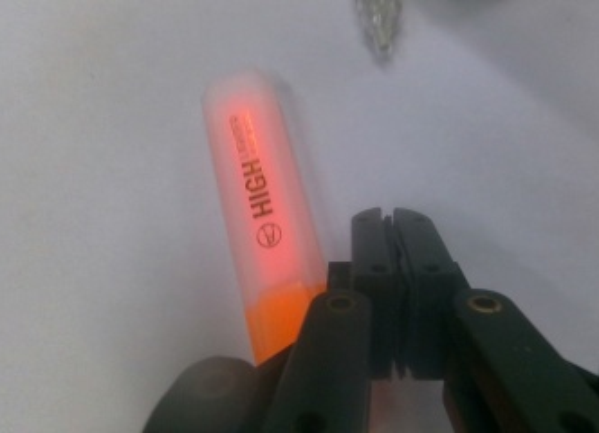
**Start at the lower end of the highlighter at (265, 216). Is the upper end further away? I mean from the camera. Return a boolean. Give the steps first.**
Ends: upper (240, 73); lower (289, 356)
Axis, lower to upper (right, down, forward): x=-0.19, y=-0.90, z=0.40
Result: true

